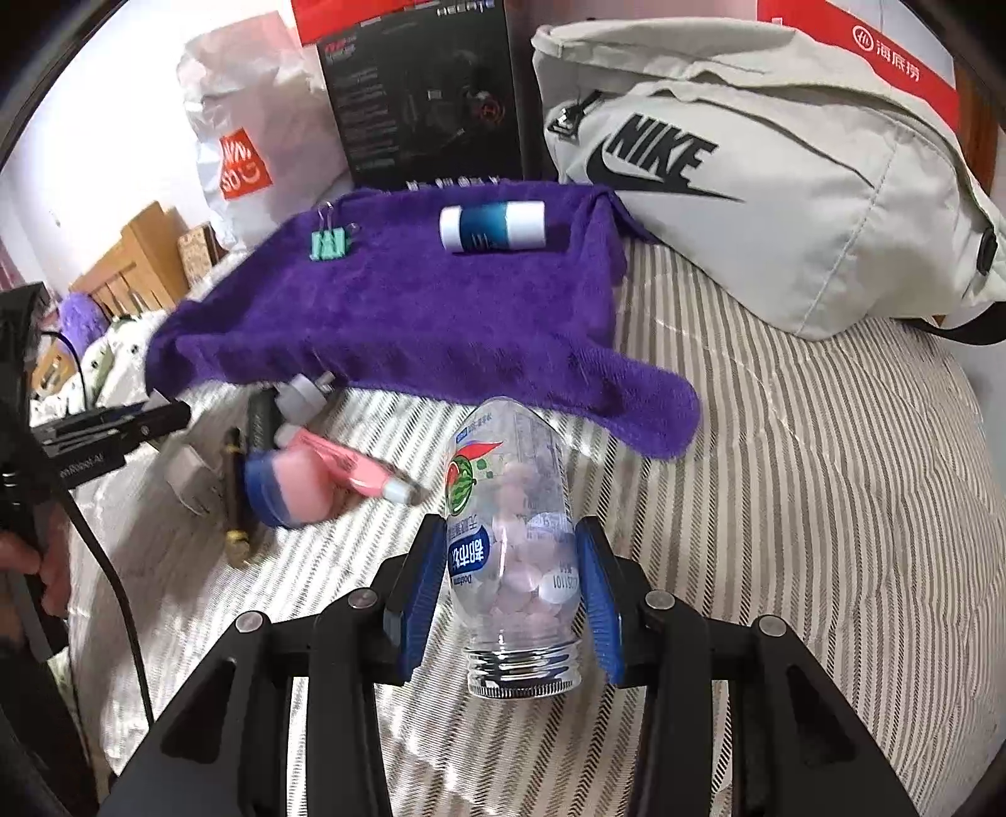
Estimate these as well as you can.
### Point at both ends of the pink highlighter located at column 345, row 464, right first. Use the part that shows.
column 411, row 502 and column 280, row 424

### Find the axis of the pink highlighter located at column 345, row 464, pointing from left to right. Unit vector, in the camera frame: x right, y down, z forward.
x=0.88, y=0.33, z=-0.35

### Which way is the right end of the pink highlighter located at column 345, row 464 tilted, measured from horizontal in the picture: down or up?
Down

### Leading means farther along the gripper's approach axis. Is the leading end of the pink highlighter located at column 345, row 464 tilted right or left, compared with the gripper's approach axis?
Left

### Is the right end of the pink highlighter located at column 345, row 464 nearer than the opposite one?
Yes

